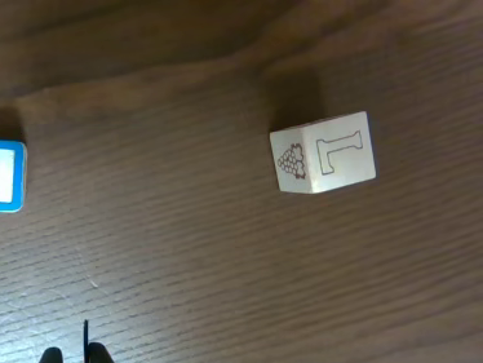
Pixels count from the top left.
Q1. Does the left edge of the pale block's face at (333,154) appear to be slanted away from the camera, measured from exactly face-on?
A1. No

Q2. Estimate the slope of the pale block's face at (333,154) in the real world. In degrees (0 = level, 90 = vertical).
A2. 1°

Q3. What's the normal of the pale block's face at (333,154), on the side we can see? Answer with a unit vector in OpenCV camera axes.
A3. x=0.41, y=0.01, z=-0.91

